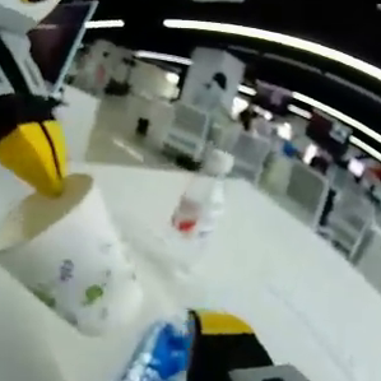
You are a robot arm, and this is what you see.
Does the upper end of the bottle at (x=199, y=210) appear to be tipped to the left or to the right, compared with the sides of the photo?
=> right
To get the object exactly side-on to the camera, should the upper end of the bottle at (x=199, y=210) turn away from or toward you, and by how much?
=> turn it away from me by 13°
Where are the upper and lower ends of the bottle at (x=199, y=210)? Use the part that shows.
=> (x=220, y=150) and (x=174, y=269)
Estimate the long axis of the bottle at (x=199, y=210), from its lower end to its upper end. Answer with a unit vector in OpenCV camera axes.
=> [0.34, -0.93, -0.16]
